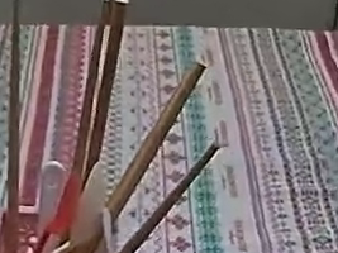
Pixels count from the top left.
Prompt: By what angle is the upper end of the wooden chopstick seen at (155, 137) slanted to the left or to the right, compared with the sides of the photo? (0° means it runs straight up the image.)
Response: To the right by 31°.

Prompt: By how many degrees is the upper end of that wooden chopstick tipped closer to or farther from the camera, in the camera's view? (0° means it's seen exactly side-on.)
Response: Closer to the camera by 6°.

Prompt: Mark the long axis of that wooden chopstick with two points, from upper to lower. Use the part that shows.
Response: (201, 61) and (109, 213)

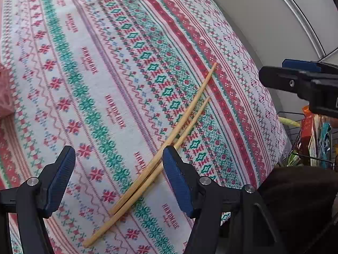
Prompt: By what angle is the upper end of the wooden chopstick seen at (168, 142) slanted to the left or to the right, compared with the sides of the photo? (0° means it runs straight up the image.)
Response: To the right by 35°.

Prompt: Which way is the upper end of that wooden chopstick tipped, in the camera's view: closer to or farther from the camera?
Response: Farther from the camera.

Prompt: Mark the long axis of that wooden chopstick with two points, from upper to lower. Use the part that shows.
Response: (216, 62) and (109, 214)

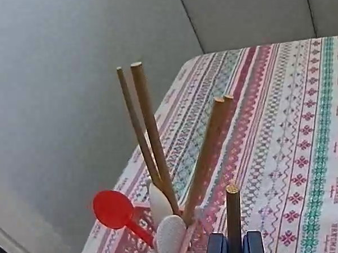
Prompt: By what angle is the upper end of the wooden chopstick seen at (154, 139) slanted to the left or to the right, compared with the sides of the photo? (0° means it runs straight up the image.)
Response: To the left by 15°.

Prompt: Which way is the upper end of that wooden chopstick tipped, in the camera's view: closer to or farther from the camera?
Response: Closer to the camera.

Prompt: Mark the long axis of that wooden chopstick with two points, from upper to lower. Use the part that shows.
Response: (135, 63) and (176, 216)

